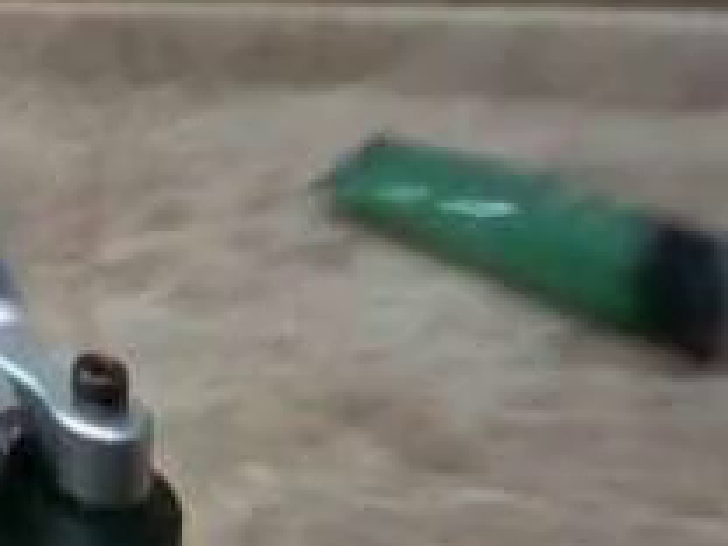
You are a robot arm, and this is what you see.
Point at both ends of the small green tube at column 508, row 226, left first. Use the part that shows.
column 331, row 159 and column 727, row 309
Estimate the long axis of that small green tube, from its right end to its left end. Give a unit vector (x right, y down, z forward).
x=-0.84, y=-0.27, z=0.47
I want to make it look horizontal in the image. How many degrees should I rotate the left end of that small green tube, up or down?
turn it down by 21°
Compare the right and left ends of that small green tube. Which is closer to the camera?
right
